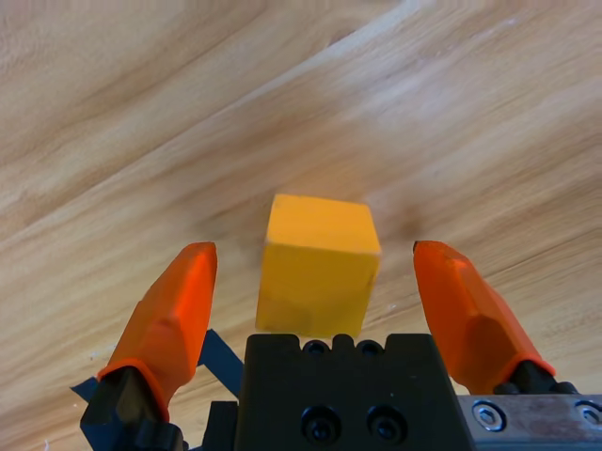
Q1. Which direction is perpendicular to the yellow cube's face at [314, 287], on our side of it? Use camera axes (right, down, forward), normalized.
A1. [0.00, 0.38, -0.92]

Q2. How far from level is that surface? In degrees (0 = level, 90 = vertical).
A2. 6 degrees.

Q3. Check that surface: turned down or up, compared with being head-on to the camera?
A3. Down.

